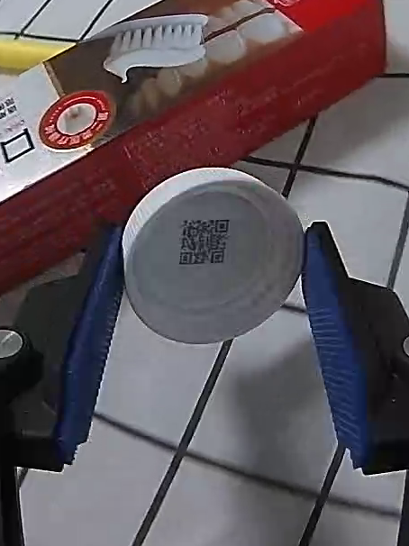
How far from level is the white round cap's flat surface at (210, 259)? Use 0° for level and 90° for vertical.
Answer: 68°
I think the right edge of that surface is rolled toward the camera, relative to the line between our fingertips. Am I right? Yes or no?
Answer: no
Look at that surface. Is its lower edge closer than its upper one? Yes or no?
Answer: no
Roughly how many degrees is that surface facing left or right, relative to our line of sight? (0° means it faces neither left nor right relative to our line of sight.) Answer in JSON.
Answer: {"direction": "right", "degrees": 14}
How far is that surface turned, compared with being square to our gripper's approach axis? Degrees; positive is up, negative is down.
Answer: -7
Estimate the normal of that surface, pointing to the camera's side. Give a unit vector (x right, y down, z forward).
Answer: (0.19, 0.61, -0.77)
